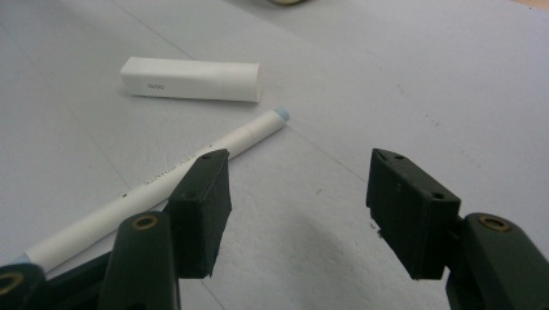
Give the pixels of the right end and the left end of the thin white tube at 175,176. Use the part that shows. 285,109 and 25,267
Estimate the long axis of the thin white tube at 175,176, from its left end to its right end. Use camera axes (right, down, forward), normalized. x=0.77, y=-0.52, z=0.37
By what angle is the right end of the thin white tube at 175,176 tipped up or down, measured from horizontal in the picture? Up by 31°.
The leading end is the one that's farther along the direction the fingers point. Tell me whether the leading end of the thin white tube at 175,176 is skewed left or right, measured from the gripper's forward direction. Right.
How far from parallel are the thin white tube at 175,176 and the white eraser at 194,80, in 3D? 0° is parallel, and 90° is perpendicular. 46°.
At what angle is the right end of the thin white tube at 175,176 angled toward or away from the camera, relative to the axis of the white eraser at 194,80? Away from the camera by 26°.
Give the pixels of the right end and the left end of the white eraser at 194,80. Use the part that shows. 260,84 and 121,75
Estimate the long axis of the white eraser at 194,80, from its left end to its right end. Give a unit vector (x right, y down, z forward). x=0.99, y=0.08, z=-0.06
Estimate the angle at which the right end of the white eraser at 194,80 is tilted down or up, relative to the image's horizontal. Down by 4°.
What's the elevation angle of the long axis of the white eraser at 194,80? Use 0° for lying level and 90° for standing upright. 1°.
